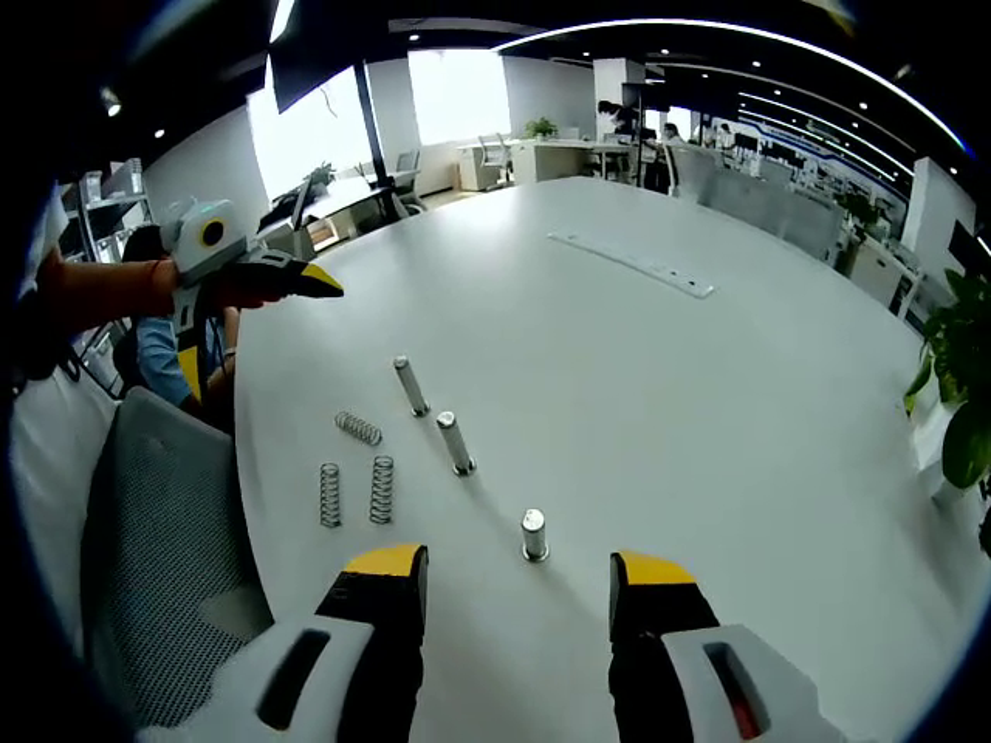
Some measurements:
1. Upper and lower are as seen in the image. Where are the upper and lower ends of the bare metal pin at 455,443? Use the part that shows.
442,412 and 468,474
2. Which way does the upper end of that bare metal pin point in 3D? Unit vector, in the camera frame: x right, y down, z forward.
(-0.14, -0.73, -0.67)
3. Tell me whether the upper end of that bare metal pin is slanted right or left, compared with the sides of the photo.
left
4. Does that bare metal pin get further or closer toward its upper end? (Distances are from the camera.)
closer
